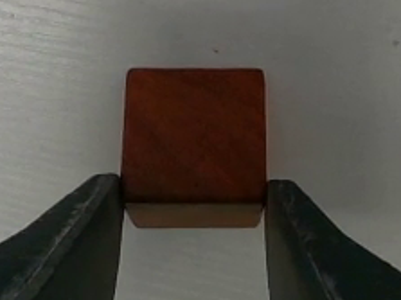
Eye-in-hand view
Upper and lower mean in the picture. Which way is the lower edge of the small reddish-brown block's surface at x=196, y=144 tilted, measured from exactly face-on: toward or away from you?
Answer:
toward
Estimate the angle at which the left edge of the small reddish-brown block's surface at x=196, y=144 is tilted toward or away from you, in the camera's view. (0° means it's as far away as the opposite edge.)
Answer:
2° toward
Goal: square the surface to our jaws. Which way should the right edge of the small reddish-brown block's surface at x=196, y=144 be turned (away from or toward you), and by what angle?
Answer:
turn it 4° toward me
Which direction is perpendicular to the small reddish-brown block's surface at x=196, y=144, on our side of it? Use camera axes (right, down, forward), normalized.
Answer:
(0.04, -0.17, -0.99)
